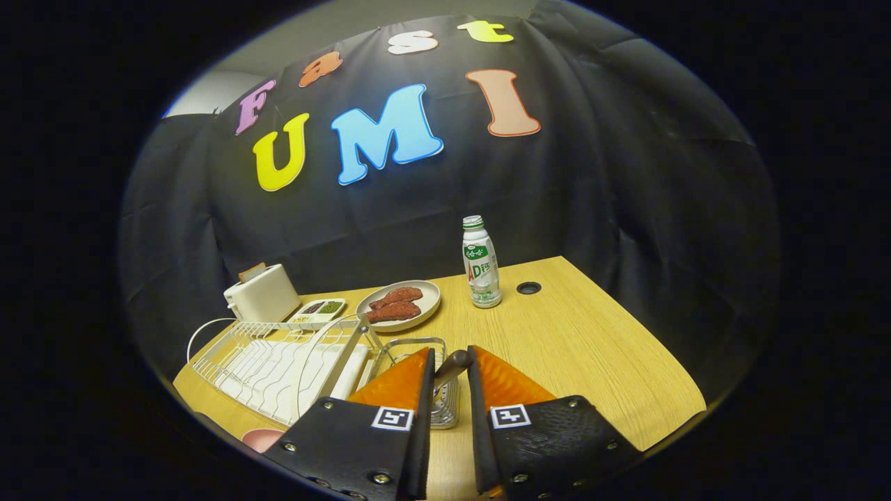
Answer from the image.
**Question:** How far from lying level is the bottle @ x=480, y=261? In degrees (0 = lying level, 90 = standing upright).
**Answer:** 86°.

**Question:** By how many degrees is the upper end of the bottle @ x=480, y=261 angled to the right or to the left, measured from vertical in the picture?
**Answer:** 10° left.

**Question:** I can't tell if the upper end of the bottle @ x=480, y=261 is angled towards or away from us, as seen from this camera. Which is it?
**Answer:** Towards.

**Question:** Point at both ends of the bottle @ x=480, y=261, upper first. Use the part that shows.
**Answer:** x=471, y=215 and x=488, y=307

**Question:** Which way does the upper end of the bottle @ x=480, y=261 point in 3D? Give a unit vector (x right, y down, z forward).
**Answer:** x=-0.19, y=-0.96, z=-0.19

